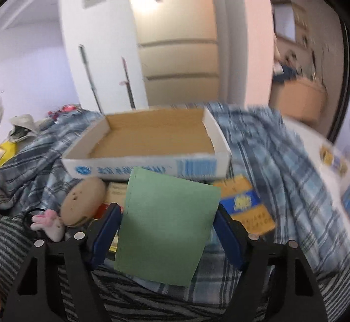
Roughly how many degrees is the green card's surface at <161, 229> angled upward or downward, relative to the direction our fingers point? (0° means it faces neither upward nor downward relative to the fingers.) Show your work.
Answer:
Normal (right, down, forward): (-0.03, -0.15, -0.99)
Fingers: (-0.07, -0.23, 0.97)
Result: up by 22 degrees
